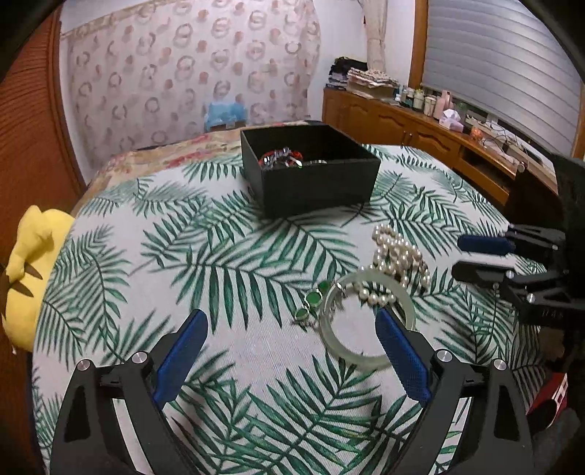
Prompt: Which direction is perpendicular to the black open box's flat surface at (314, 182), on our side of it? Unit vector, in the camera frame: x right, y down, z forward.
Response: [0.33, 0.68, -0.65]

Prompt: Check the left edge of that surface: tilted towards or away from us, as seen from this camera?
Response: Towards

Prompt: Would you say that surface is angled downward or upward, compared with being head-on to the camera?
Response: Down

